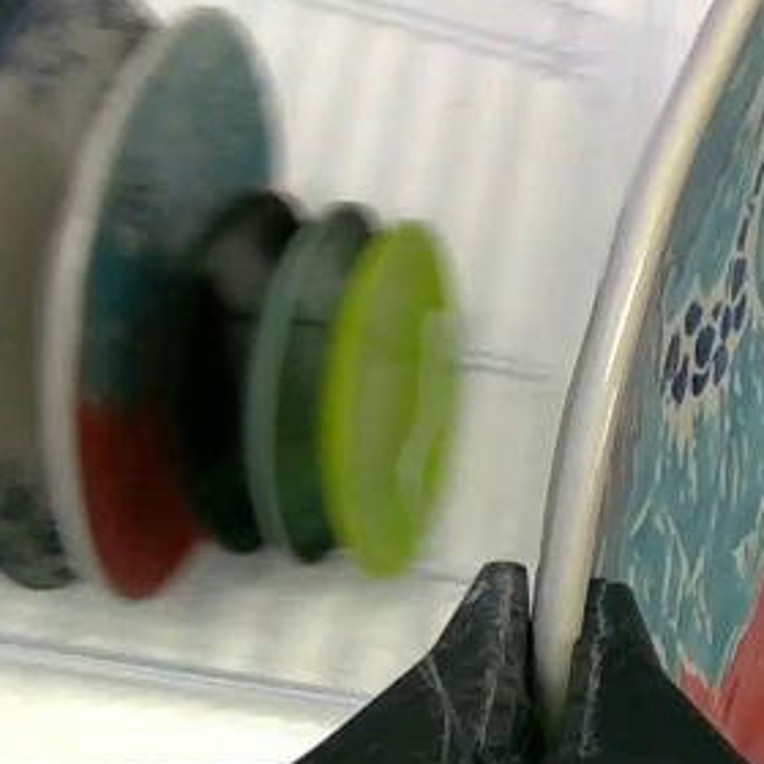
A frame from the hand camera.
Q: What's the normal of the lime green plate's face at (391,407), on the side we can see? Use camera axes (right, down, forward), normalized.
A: x=0.92, y=0.08, z=-0.39
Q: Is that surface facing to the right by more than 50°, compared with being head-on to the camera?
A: Yes.
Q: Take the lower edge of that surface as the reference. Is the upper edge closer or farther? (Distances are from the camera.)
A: Closer.
